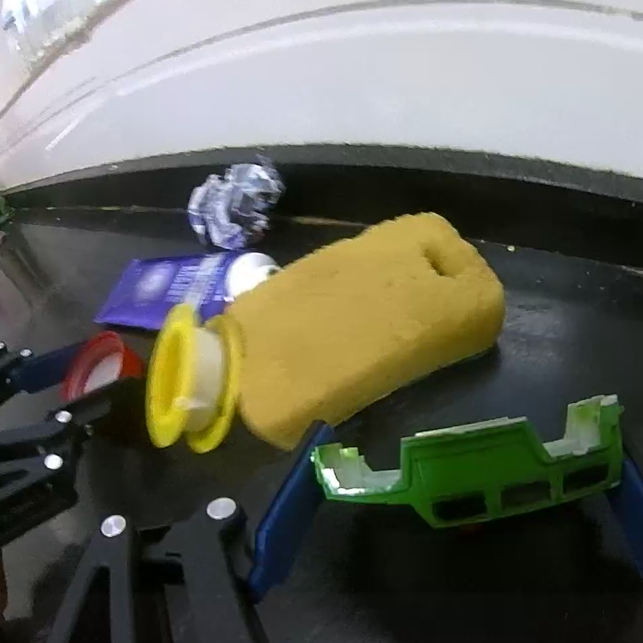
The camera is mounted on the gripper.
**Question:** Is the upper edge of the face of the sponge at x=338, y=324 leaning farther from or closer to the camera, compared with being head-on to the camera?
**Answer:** farther

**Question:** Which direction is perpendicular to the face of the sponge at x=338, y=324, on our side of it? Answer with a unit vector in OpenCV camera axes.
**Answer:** x=-0.31, y=-0.56, z=-0.76

